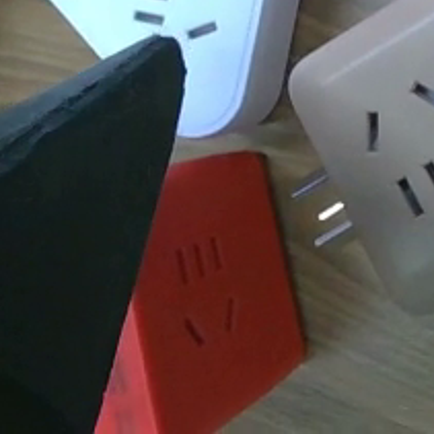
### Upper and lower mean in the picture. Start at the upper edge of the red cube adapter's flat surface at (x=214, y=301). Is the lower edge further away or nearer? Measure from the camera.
nearer

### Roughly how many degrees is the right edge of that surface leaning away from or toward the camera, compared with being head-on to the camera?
away by 52°

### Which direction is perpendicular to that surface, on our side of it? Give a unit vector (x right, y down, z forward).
[0.79, -0.18, -0.59]

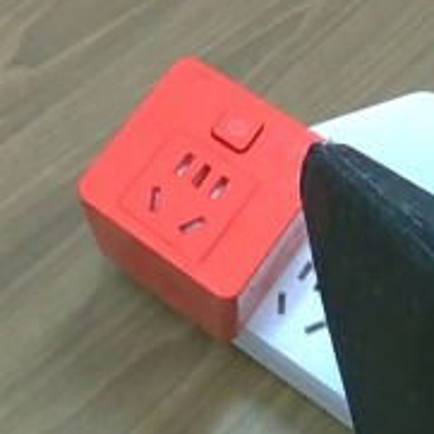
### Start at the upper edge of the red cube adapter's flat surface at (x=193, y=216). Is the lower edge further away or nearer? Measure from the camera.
nearer

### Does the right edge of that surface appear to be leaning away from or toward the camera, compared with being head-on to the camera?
toward

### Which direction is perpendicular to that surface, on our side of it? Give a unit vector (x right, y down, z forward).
[-0.14, -0.25, -0.96]

